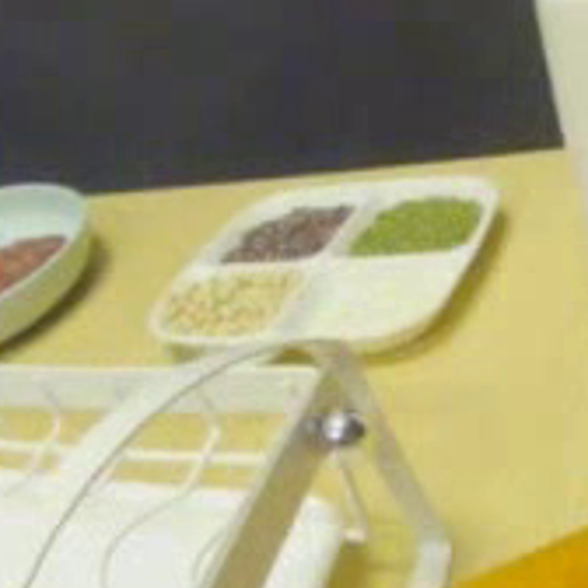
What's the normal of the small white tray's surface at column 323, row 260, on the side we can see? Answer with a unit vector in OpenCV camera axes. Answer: (-0.33, -0.84, -0.44)
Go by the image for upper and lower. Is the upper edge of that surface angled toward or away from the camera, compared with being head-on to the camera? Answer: Away from the camera
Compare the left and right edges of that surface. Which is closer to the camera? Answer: The right edge
